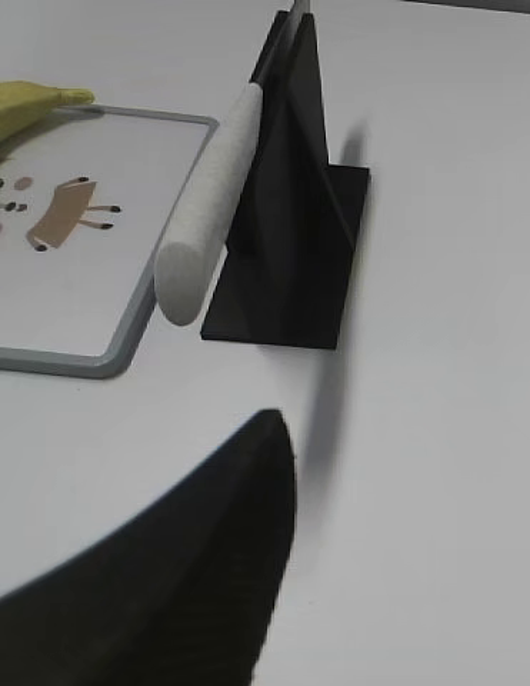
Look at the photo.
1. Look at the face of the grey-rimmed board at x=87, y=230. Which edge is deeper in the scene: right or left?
left
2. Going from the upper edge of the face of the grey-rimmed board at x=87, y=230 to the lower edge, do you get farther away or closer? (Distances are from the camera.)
closer
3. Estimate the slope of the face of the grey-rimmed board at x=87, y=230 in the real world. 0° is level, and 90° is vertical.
0 deg
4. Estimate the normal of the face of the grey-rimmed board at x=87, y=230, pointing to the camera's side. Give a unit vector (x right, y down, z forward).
(-0.14, -0.57, -0.81)
